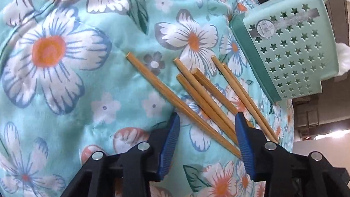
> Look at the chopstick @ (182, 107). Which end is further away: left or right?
right
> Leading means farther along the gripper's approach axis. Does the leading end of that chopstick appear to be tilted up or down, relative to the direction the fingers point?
down
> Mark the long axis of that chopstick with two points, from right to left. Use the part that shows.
(242, 156) and (127, 53)
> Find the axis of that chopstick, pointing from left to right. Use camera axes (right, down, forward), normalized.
x=0.65, y=0.60, z=0.46
